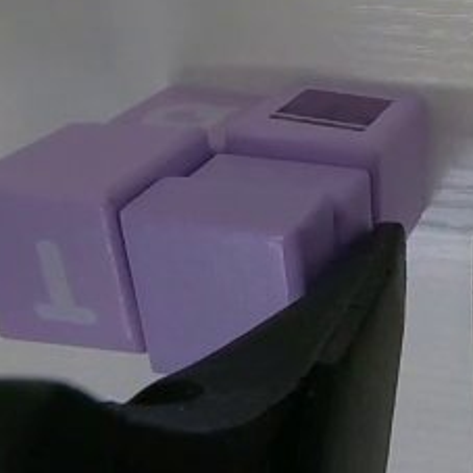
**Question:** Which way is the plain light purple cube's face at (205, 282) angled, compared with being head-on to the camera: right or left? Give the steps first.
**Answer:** Normal (right, down, forward): (-0.49, 0.46, -0.74)
Result: left

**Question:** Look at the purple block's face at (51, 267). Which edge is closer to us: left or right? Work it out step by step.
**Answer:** Normal (right, down, forward): (-0.48, 0.44, -0.75)
Result: the right edge

